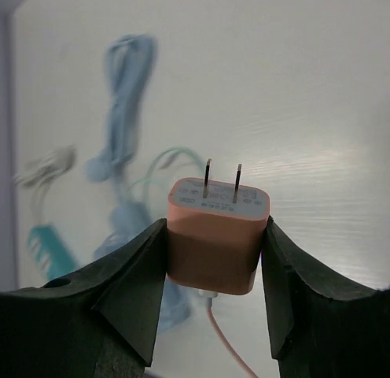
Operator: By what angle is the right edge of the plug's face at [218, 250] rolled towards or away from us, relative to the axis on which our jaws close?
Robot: towards by 5 deg
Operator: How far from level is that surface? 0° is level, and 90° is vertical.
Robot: 36 deg
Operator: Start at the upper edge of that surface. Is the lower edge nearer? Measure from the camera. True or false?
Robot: false
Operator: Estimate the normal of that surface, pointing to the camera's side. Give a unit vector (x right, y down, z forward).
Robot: [-0.18, 0.39, -0.90]
